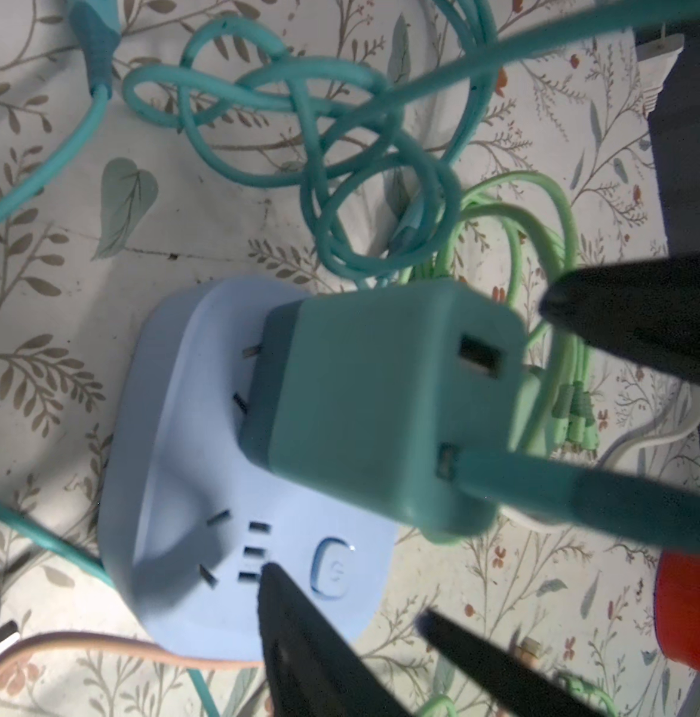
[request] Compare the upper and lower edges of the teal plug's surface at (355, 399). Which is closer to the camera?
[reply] lower
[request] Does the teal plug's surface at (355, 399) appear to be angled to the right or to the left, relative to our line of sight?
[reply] left
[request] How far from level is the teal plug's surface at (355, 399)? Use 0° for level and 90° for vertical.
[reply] 87 degrees
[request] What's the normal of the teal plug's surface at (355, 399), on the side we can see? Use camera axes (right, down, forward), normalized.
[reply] (-0.63, -0.26, -0.73)
